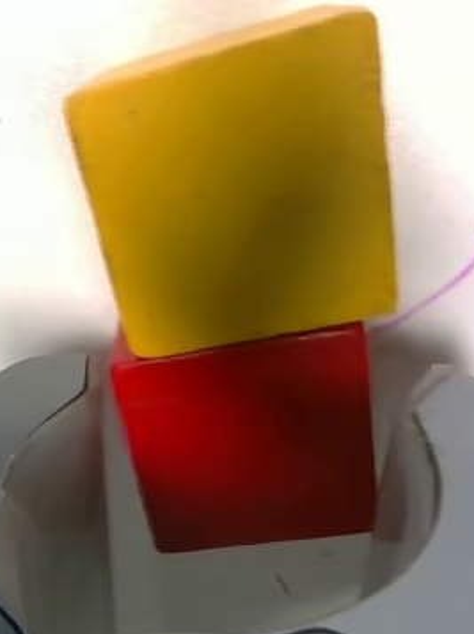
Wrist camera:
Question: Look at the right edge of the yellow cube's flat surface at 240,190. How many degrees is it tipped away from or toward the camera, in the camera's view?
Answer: 3 degrees away

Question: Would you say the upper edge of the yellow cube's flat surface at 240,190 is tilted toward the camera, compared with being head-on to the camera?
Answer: yes

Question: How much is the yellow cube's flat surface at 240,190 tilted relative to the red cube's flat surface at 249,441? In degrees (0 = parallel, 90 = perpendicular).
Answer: 4 degrees

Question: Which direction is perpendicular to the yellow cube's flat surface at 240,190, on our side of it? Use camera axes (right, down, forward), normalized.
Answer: x=0.04, y=0.37, z=-0.93

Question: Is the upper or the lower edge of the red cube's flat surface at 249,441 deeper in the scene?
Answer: lower

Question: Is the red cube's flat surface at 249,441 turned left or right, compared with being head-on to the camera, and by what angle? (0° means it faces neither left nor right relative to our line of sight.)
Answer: 3 degrees right

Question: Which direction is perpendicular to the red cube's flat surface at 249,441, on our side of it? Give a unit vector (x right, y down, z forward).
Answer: x=0.04, y=0.31, z=-0.95

